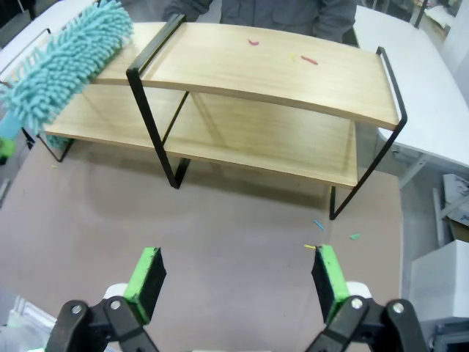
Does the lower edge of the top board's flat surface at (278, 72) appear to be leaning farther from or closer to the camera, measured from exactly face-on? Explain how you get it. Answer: Normal (right, down, forward): x=0.00, y=-0.50, z=-0.86
Result: closer
